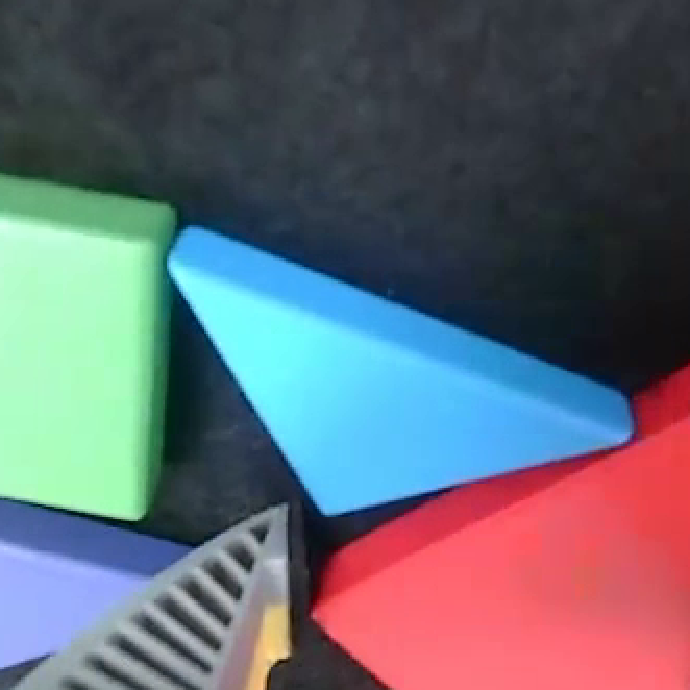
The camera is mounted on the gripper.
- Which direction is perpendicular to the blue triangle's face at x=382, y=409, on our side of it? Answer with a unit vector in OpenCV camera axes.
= (-0.10, 0.61, -0.79)
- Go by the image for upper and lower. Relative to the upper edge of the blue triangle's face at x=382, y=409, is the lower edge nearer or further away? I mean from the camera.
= further away
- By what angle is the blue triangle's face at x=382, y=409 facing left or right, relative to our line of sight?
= 5 degrees left
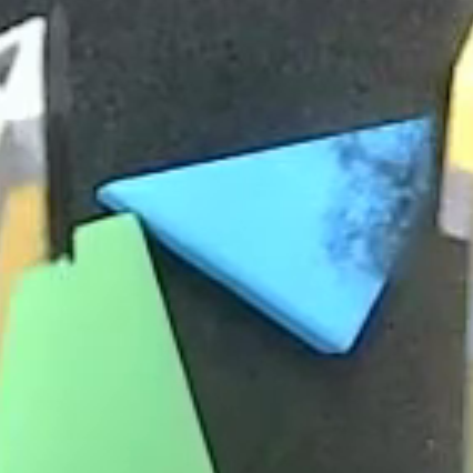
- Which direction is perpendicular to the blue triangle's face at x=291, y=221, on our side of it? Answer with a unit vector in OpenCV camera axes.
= (0.28, -0.14, -0.95)
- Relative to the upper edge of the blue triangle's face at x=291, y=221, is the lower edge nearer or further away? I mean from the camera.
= nearer
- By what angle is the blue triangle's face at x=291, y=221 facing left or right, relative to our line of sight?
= 19 degrees right
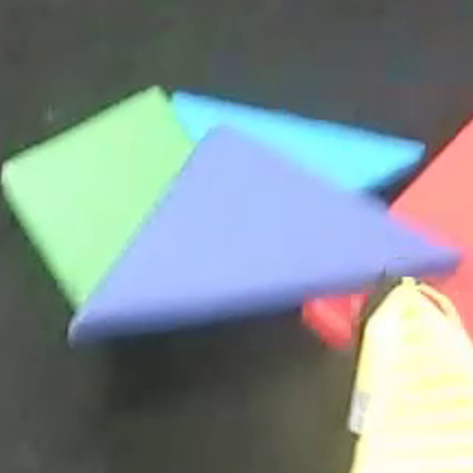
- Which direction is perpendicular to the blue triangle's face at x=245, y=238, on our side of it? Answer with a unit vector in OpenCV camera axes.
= (0.15, -0.42, -0.89)
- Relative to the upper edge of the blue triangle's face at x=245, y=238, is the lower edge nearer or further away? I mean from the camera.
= nearer
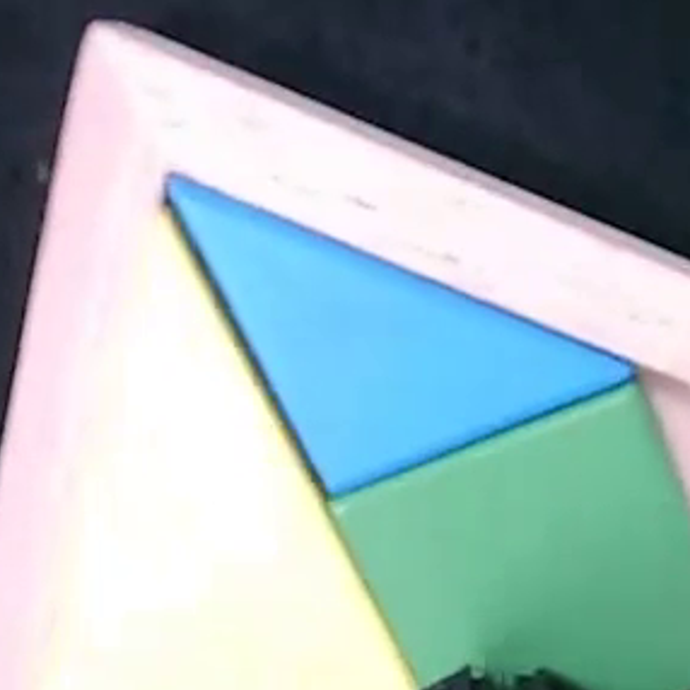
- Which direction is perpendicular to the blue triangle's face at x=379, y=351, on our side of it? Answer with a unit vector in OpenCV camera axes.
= (-0.22, 0.18, -0.96)
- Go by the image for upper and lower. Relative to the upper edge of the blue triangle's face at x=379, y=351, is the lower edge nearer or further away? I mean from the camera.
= further away
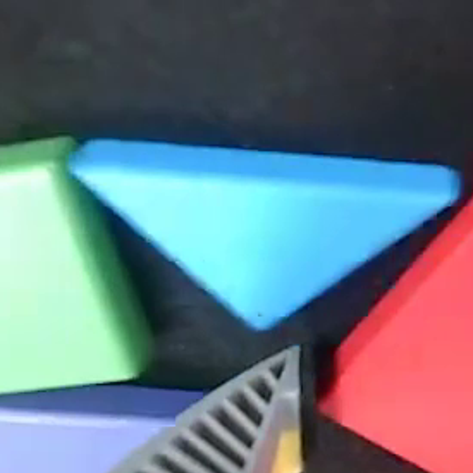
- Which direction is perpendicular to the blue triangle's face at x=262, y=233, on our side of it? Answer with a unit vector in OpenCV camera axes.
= (-0.11, 0.52, -0.85)
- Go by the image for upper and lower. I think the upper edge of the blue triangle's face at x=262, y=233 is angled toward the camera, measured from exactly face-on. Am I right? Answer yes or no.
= yes
